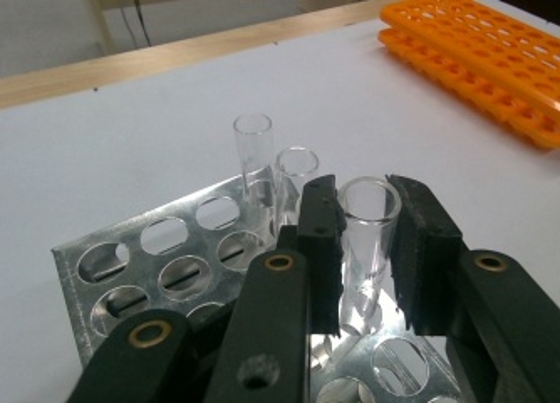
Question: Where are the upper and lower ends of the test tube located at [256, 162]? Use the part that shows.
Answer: [252, 115] and [259, 208]

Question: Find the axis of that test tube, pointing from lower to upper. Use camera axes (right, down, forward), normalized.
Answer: x=-0.01, y=-0.65, z=-0.76

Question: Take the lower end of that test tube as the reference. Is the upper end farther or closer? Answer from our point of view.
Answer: Closer.

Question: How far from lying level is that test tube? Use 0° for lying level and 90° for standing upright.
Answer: 88°.

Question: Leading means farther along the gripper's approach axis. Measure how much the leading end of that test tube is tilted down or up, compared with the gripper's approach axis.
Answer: Down by 59°.

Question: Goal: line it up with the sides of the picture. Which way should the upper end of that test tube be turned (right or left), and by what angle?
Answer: Turn it right by 4°.

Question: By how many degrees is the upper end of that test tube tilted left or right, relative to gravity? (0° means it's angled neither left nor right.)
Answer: Right by 1°.

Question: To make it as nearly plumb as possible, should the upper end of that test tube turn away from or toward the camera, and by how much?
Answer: Turn it away from the camera by 2°.

